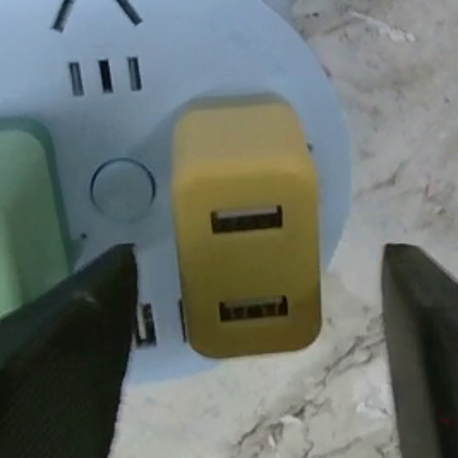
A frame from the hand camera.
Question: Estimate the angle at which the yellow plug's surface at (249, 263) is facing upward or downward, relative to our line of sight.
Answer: Downward by 28 degrees

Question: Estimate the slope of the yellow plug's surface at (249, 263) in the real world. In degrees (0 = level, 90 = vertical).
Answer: 2 degrees

